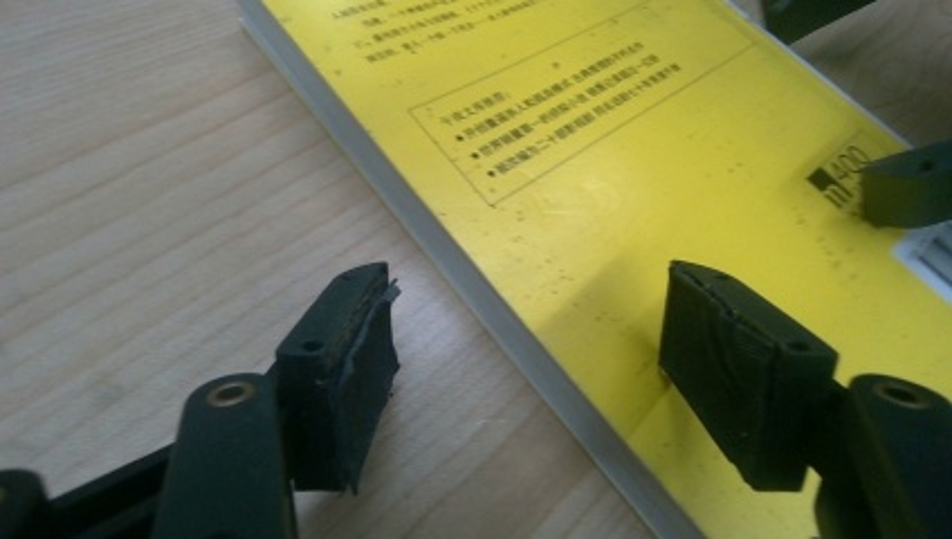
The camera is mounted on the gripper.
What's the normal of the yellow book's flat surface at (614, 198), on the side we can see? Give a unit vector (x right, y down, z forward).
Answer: (0.18, -0.42, -0.89)
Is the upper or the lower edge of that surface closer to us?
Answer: lower
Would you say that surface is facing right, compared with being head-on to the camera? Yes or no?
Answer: yes
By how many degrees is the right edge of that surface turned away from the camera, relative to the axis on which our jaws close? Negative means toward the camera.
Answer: 10
